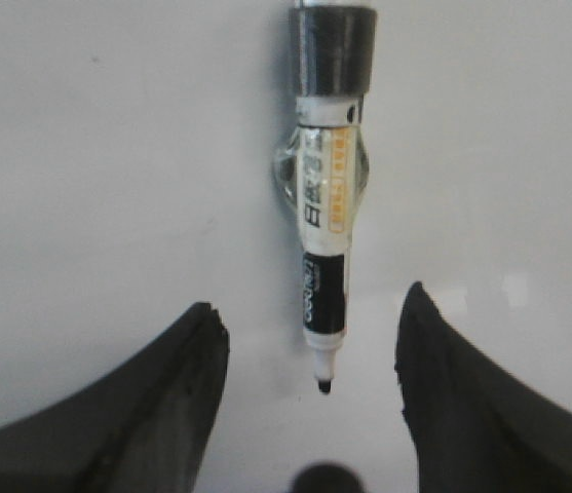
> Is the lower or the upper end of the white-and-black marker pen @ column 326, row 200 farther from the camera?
the lower end
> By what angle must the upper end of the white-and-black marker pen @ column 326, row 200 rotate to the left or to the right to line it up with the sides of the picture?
turn it 1° to the left
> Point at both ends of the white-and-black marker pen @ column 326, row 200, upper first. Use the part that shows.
column 330, row 0 and column 323, row 393
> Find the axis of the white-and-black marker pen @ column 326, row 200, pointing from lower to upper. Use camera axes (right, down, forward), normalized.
(-0.02, -0.87, -0.49)
